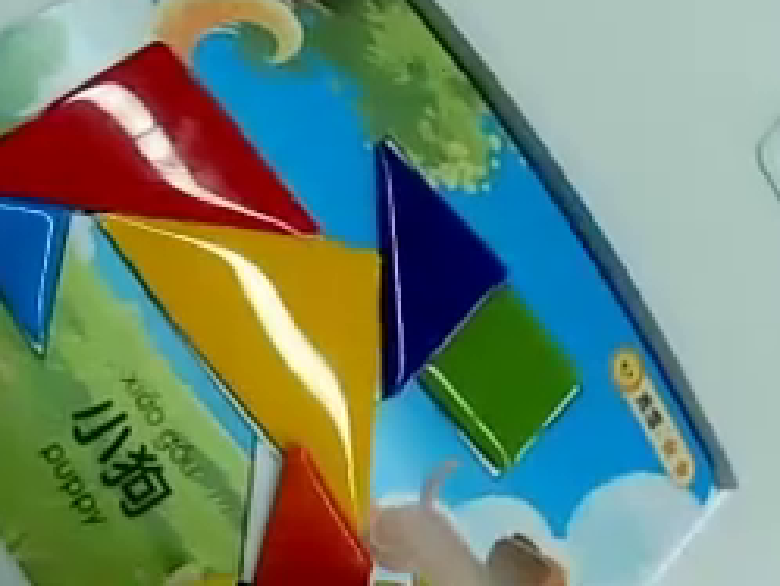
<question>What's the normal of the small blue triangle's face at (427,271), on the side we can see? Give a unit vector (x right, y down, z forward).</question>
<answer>(0.32, -0.21, -0.92)</answer>
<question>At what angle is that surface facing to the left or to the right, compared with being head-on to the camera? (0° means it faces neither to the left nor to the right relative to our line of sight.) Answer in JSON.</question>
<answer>{"direction": "right", "degrees": 23}</answer>
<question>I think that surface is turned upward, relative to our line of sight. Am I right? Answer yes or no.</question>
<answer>Yes.</answer>
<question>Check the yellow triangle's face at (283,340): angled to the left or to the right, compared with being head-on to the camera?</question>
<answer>Right.</answer>
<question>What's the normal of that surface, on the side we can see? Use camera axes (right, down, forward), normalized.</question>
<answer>(0.33, -0.20, -0.92)</answer>
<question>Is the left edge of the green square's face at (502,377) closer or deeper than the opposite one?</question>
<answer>Closer.</answer>
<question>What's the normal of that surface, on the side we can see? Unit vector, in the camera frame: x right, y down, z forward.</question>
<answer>(0.33, -0.19, -0.92)</answer>
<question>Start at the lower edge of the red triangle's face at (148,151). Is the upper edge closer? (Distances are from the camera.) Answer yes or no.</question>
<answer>No.</answer>
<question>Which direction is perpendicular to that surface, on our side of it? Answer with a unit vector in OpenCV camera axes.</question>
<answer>(0.33, -0.22, -0.92)</answer>
